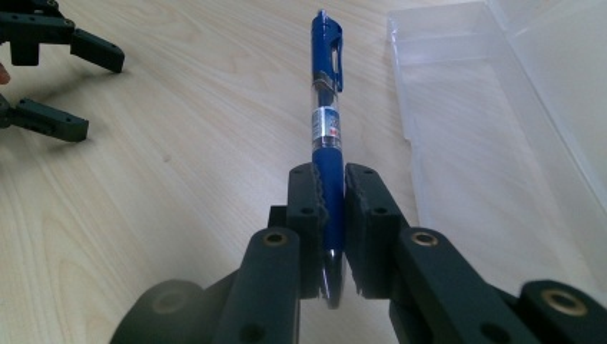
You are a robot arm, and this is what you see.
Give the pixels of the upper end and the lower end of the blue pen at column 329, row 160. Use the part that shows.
column 321, row 10 and column 337, row 307
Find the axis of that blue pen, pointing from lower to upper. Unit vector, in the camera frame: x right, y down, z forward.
(0.00, -0.88, 0.48)
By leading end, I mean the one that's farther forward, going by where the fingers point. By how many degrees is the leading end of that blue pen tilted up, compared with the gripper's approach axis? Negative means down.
44
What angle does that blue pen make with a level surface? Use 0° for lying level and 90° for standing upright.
8 degrees.
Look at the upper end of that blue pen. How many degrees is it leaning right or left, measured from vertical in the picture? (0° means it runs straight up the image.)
Left by 3 degrees.
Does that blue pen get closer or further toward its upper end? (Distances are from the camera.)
Further.
